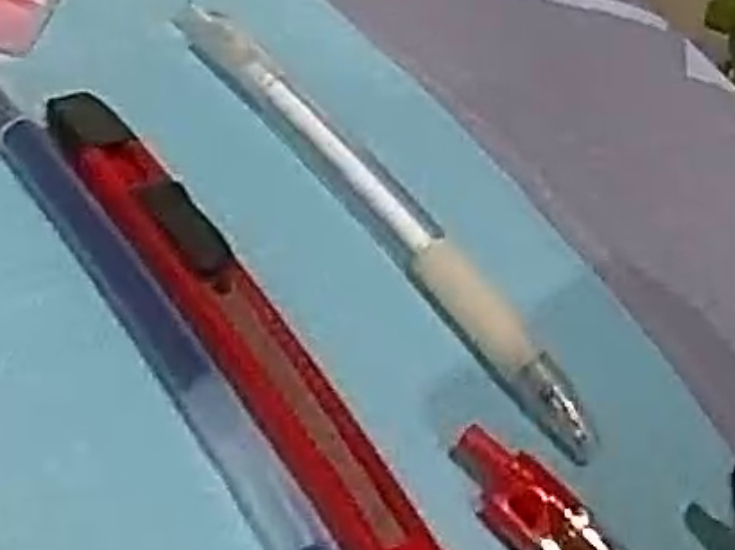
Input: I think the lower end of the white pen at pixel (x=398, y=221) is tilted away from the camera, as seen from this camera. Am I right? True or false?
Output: false
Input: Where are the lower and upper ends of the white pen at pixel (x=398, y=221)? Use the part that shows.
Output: (x=591, y=454) and (x=181, y=9)
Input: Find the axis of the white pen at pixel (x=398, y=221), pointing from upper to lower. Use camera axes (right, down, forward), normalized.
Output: (0.59, 0.67, -0.45)
